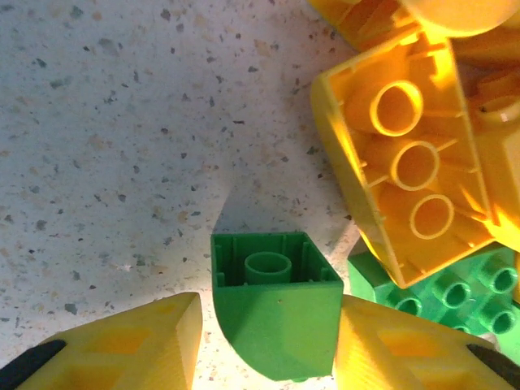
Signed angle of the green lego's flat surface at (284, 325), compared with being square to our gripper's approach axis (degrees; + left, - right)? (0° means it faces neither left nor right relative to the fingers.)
-4
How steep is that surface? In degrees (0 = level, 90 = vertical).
7 degrees.
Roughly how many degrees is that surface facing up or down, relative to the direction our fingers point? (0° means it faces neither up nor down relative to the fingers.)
Up by 8 degrees.
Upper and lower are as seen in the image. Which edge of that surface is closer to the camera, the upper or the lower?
Upper.
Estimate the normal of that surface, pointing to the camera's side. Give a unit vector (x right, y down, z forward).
[0.05, 0.33, -0.94]
